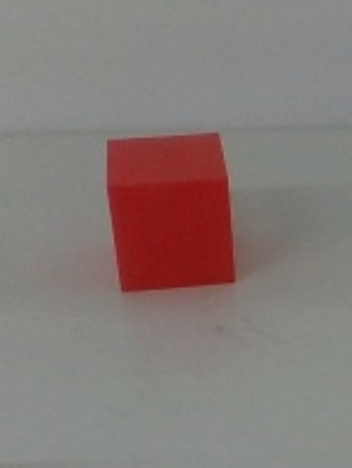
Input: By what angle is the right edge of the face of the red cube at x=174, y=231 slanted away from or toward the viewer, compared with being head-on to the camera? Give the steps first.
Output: Normal (right, down, forward): (0.05, 0.49, -0.87)
Result: 3° away
